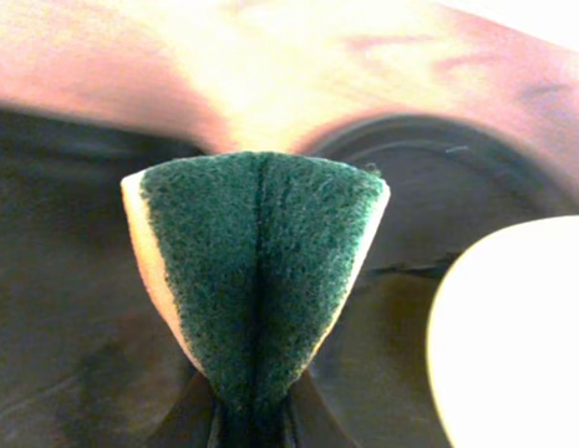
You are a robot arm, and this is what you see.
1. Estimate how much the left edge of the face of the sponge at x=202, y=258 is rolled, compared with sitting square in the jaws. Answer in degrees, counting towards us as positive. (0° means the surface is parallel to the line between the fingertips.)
-2
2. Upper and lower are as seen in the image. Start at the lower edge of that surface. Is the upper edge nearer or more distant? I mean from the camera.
More distant.
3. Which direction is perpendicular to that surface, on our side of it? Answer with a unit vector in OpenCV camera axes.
(0.06, -0.37, -0.93)
